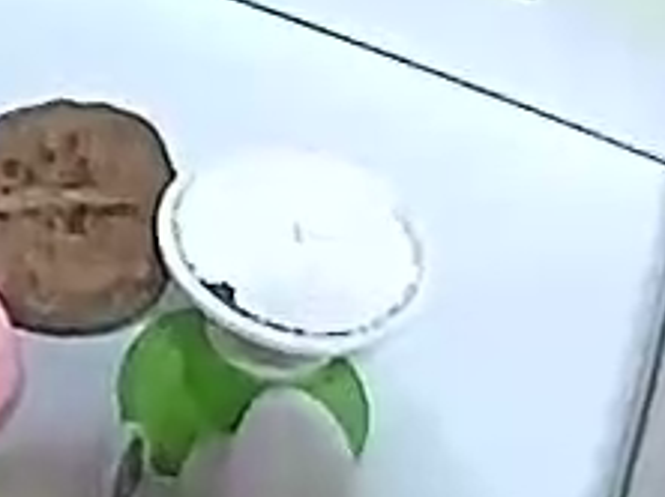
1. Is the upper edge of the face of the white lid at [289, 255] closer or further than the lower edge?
Further
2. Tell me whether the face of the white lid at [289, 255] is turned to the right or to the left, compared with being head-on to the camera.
Right
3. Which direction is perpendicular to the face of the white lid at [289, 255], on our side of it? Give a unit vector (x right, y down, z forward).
x=0.25, y=-0.69, z=-0.68
